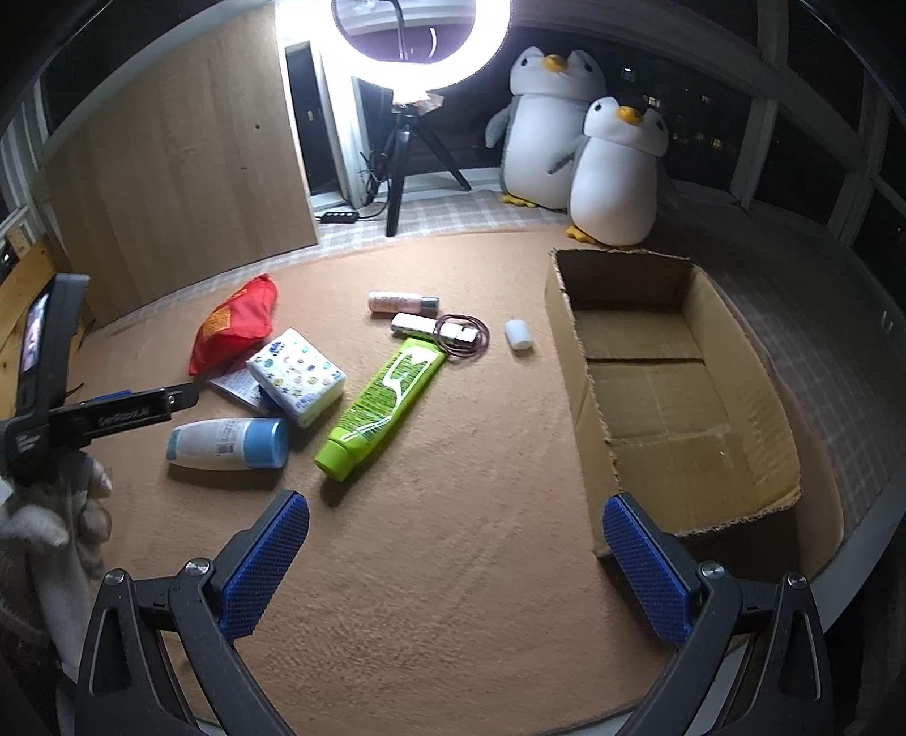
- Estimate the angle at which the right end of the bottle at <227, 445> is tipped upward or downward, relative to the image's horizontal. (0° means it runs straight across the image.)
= 1° up
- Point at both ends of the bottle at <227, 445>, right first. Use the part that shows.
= <290, 443> and <165, 445>
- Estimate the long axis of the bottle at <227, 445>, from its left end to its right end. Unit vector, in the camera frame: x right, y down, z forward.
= (1.00, -0.08, -0.04)
